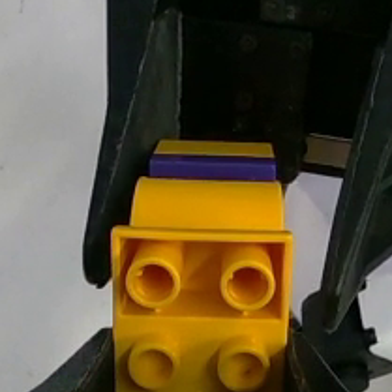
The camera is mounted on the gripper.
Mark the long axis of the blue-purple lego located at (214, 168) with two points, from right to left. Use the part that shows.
(277, 170) and (150, 165)
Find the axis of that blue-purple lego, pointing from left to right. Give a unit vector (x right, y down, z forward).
(1.00, 0.04, -0.08)
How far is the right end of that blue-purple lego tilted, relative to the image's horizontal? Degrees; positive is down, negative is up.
2
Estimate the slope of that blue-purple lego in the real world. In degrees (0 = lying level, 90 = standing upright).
47°
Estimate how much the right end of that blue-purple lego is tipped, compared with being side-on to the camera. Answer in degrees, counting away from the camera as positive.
-3
